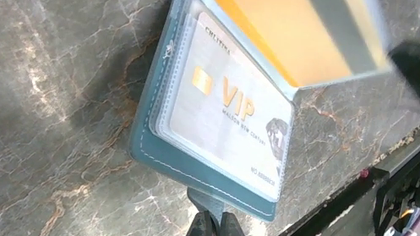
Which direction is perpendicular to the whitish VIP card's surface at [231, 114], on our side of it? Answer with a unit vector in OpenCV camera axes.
[0.76, -0.07, -0.65]
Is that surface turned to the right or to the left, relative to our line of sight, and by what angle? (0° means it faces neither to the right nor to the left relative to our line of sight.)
Right by 53°
